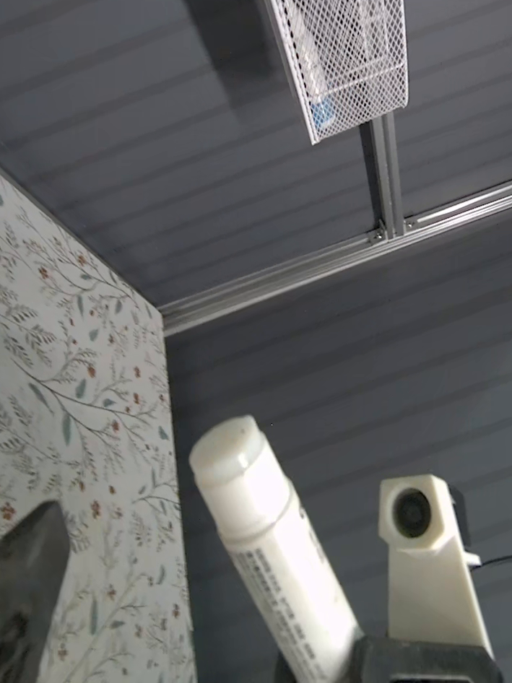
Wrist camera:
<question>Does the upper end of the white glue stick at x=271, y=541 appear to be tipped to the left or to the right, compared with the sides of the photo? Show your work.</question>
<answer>Ends: upper x=212, y=428; lower x=341, y=677
Result: Left</answer>
